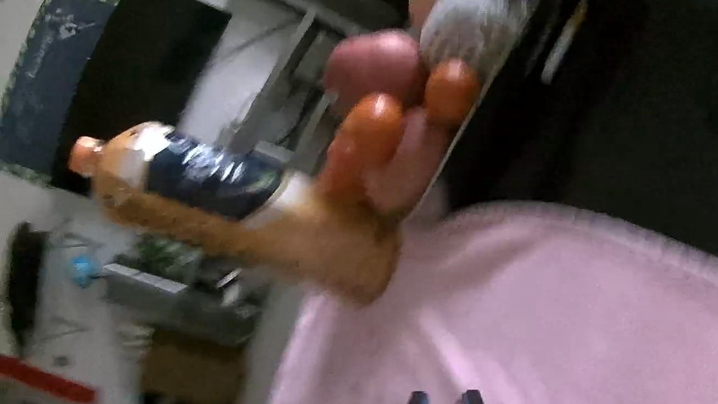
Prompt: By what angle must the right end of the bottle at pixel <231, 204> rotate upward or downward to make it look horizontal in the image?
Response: Turn it 21 degrees up

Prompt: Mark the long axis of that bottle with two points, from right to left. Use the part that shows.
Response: <394, 269> and <74, 144>

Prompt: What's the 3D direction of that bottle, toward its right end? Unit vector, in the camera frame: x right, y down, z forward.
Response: [0.86, 0.40, 0.33]

